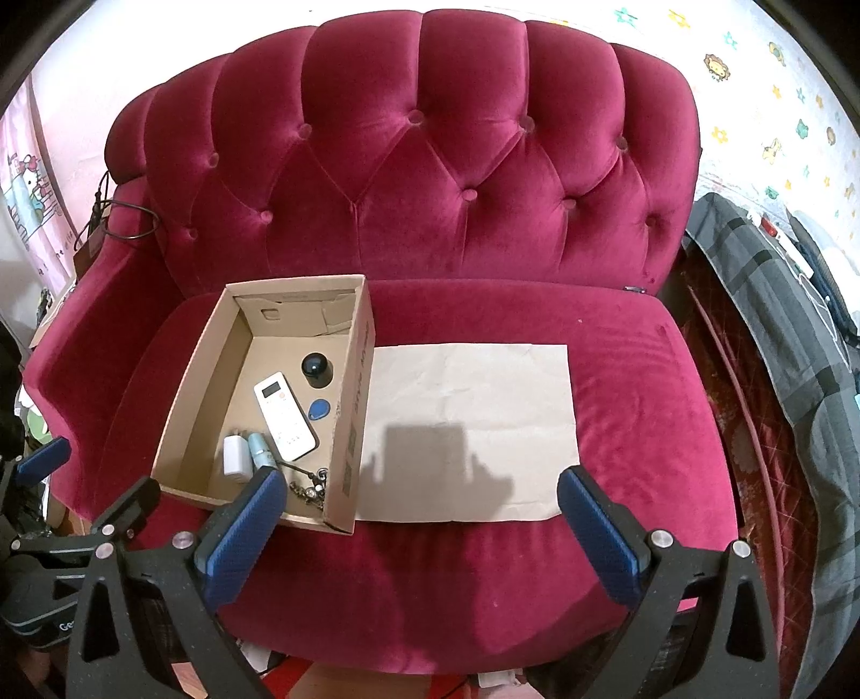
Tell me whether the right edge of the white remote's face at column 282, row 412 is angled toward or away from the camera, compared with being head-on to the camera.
toward the camera
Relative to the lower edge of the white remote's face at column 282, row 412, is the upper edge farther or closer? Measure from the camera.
farther
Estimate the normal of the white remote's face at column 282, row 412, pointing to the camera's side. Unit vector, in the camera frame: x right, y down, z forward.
(-0.07, -0.66, -0.75)
